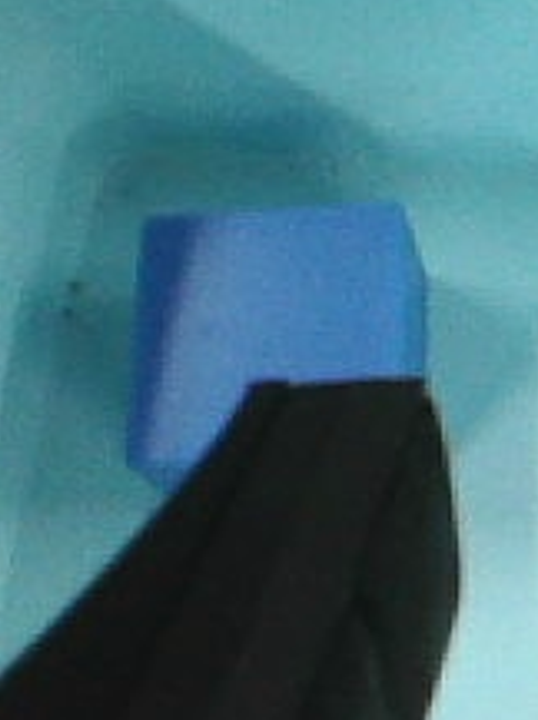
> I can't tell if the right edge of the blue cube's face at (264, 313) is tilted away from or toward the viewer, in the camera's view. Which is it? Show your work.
Normal (right, down, forward): [-0.22, -0.30, -0.93]
Result: toward
